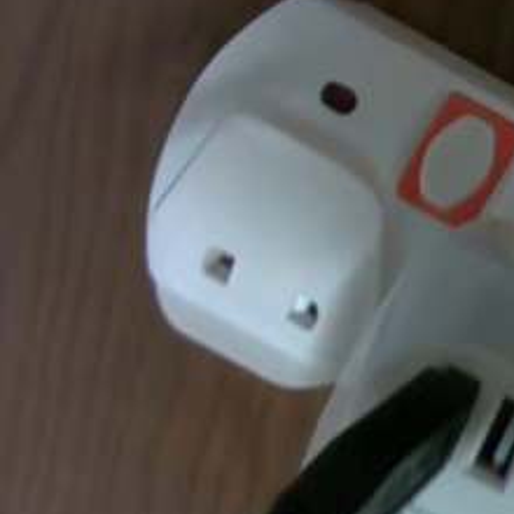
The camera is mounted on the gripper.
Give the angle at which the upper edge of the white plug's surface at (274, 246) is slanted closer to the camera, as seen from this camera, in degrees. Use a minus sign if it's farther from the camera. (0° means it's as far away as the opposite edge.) 14
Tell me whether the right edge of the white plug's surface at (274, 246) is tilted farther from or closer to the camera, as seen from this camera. closer to the camera
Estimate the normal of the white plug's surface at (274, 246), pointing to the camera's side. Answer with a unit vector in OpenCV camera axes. x=-0.60, y=0.21, z=-0.77
